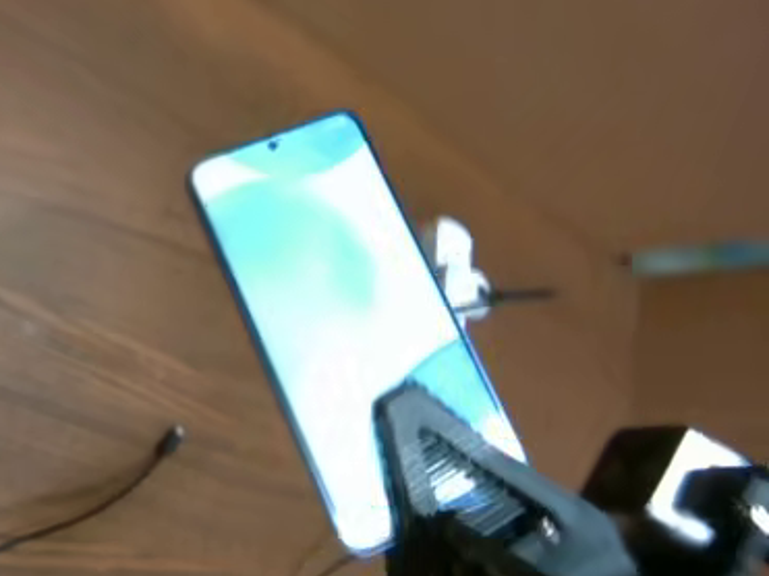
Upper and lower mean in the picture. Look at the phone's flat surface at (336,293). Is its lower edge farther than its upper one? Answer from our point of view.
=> no
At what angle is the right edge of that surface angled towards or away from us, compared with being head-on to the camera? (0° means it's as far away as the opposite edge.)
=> away from us by 18 degrees
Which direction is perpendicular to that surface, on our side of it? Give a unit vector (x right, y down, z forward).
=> x=0.37, y=-0.19, z=-0.91
